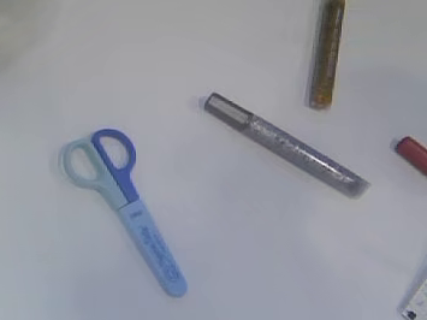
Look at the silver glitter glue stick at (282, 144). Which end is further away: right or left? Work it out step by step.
Ends: right (363, 192); left (207, 100)
Axis, left to right (right, down, forward): x=0.84, y=0.52, z=0.19
Result: right
